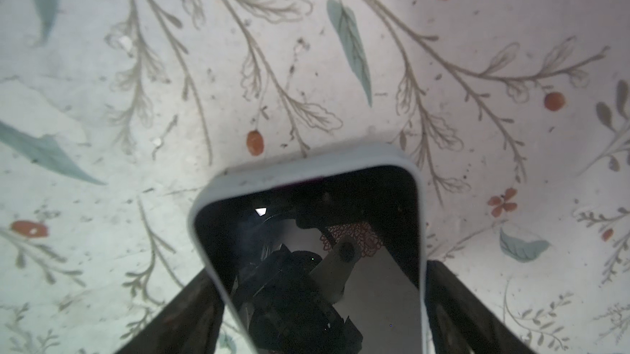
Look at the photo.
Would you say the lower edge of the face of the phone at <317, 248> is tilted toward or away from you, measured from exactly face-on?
Away.
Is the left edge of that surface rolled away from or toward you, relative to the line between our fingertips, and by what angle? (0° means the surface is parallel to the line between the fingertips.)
Toward by 6 degrees.
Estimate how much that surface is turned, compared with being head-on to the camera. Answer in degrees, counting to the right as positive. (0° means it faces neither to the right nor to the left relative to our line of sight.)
5
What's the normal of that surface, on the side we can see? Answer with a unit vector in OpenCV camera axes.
(0.06, 0.44, -0.90)
